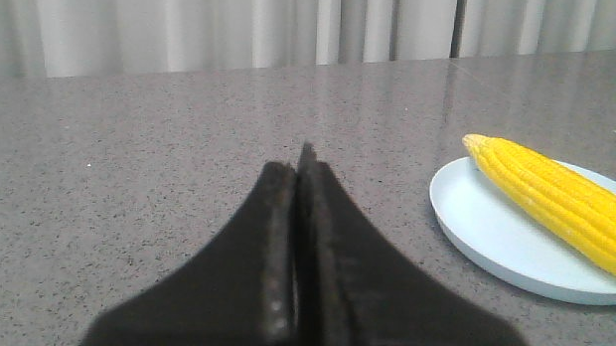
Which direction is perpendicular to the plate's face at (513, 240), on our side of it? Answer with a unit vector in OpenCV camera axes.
x=0.03, y=-0.85, z=-0.52

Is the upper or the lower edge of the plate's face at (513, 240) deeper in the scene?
upper

